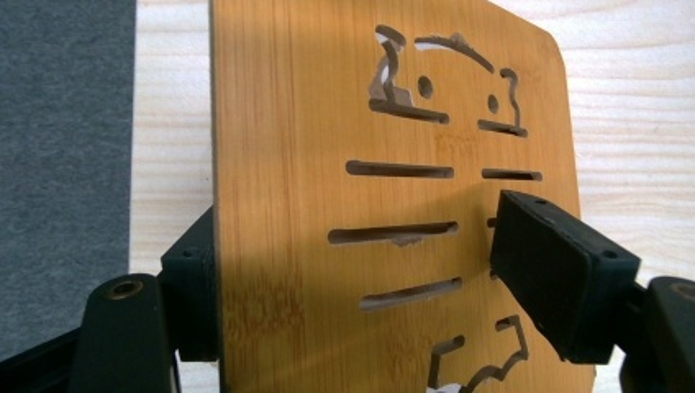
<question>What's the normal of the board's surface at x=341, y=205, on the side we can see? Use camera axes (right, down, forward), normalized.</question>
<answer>(0.51, -0.08, -0.86)</answer>
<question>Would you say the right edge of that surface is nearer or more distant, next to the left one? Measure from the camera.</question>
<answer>More distant</answer>
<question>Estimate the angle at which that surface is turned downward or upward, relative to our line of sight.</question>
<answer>Up by 4 degrees</answer>
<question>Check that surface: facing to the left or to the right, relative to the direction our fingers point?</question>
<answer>Right</answer>
